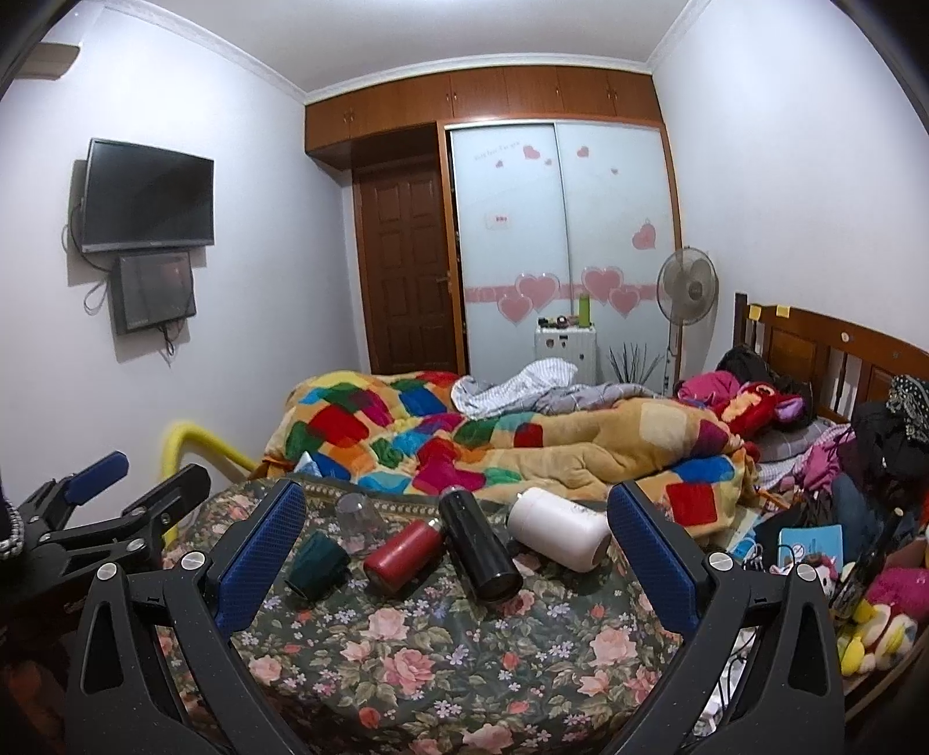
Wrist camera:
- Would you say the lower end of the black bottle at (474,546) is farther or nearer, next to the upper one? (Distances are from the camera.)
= Nearer
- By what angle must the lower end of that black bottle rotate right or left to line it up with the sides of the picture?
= Turn it left by 25°
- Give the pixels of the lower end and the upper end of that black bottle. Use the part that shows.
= (501,603) and (448,487)
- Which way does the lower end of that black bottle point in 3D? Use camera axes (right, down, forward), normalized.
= (0.29, 0.33, -0.90)
